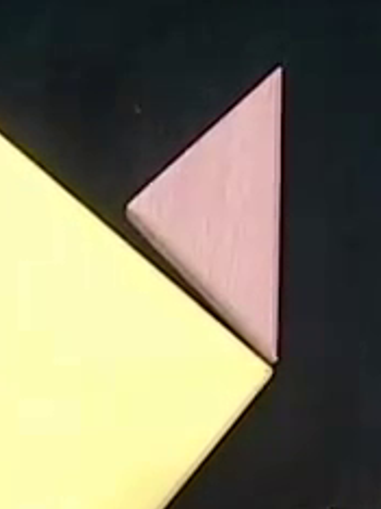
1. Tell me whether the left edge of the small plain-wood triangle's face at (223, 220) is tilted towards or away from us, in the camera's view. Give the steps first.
Normal (right, down, forward): (0.15, -0.27, -0.95)
Result: towards us
